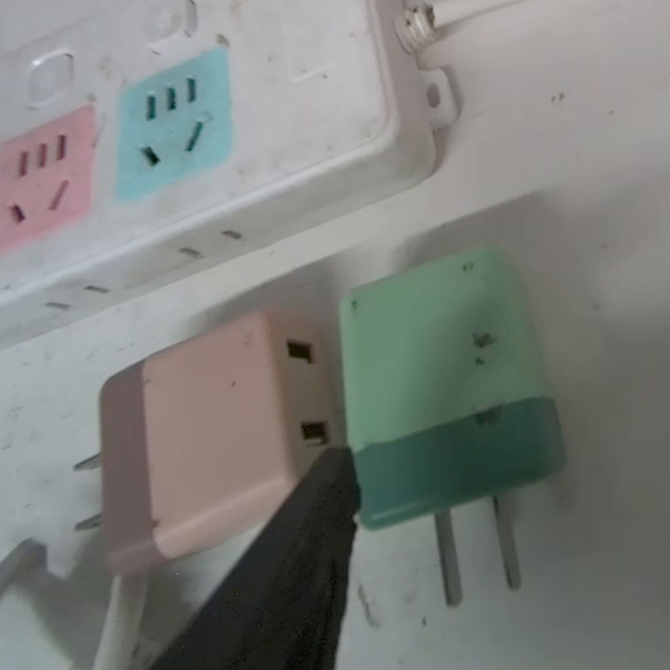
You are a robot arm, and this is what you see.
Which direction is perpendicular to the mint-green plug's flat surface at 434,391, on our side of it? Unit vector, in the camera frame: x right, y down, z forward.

(-0.49, -0.10, -0.86)

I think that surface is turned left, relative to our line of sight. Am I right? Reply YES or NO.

YES

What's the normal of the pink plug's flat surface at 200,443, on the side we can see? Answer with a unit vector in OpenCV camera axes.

(-0.38, -0.05, -0.92)

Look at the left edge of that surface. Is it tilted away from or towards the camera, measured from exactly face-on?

Away

